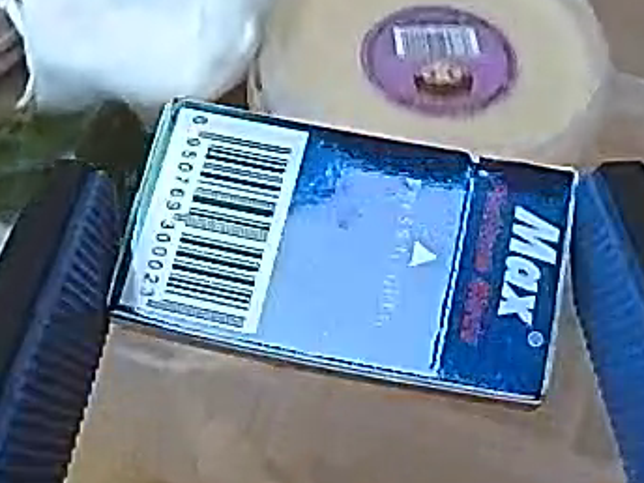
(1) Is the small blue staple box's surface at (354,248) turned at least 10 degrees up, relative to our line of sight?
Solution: Yep
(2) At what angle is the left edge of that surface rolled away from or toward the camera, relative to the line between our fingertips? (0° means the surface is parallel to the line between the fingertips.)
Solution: 1 degree toward the camera
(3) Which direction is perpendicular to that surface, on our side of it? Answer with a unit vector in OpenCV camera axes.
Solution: x=0.00, y=-0.34, z=-0.94
